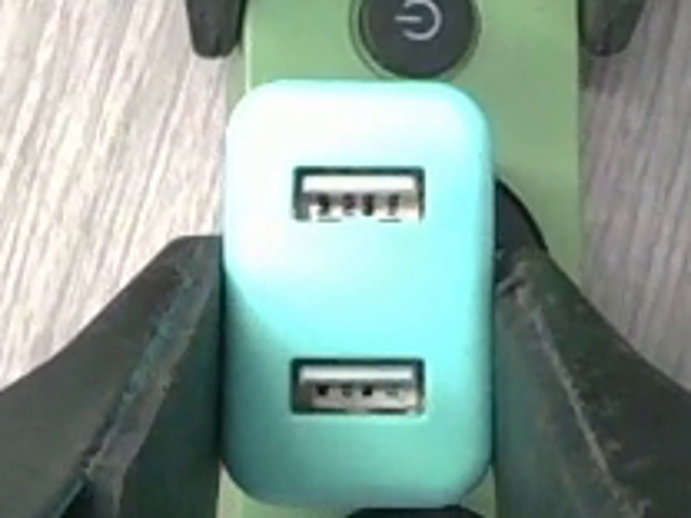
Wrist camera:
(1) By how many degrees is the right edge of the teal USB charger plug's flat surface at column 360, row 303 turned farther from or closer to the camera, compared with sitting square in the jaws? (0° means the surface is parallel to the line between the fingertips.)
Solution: 0 degrees.
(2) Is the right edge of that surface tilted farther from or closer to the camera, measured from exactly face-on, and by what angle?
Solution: Closer by 1 degree.
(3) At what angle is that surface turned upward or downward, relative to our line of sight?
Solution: Down by 2 degrees.
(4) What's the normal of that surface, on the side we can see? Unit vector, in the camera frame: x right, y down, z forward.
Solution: (-0.02, 0.01, -1.00)
